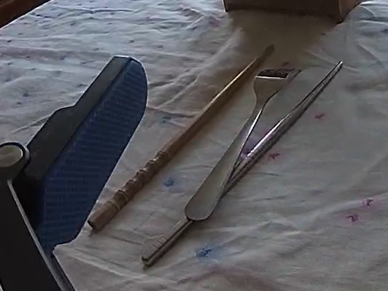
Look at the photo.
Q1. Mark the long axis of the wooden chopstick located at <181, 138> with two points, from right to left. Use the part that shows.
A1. <273, 45> and <90, 227>

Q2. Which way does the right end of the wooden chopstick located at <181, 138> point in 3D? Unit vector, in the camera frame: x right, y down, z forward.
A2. x=0.55, y=-0.59, z=0.59

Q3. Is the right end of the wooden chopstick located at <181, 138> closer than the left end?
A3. No.

